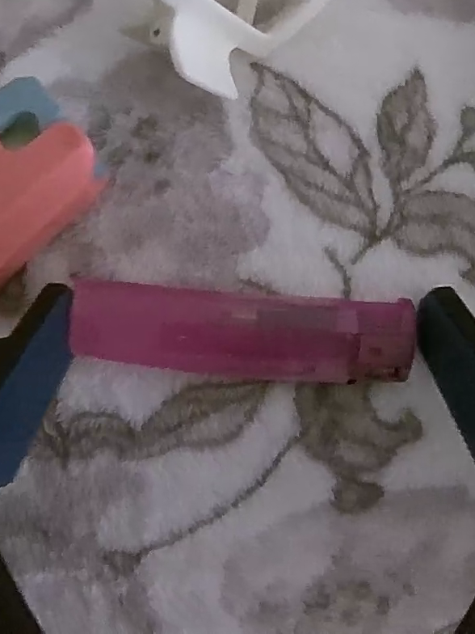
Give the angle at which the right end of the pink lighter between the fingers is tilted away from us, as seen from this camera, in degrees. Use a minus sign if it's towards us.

-2

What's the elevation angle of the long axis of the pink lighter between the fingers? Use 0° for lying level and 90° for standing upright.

1°.

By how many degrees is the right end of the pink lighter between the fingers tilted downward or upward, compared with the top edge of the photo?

6° down.

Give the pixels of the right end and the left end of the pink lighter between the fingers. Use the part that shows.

(415,347) and (69,311)

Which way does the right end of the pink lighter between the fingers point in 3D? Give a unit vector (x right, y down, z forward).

(0.99, 0.11, -0.05)

